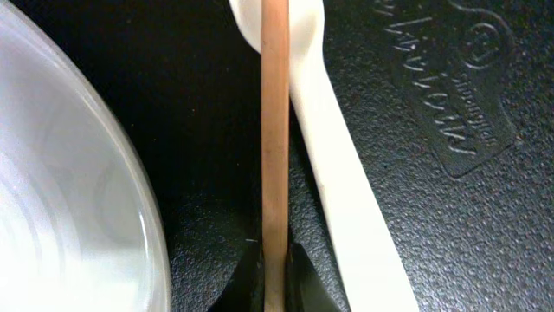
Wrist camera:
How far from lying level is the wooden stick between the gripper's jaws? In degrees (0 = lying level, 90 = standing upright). 2°
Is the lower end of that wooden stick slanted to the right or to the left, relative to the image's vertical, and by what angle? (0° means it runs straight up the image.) 0°
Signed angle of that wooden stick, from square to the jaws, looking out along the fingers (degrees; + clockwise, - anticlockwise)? 0
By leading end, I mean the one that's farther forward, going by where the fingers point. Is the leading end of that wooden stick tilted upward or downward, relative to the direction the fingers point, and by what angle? 72° up
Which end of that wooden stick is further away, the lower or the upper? lower
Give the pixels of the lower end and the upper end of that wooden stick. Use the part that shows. (273, 311) and (276, 0)
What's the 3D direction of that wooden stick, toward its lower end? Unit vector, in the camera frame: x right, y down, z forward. [-0.01, 0.99, 0.12]
